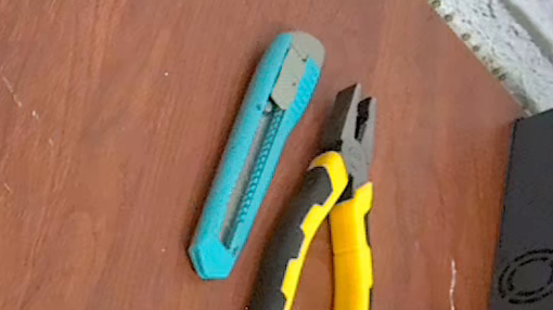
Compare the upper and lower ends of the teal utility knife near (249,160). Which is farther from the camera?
the upper end
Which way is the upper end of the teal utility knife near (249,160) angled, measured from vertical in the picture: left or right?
right
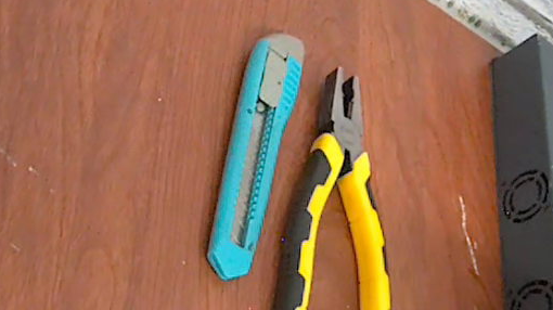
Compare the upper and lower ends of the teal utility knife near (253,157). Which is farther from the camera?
the upper end
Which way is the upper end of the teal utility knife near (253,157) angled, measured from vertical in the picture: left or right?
right
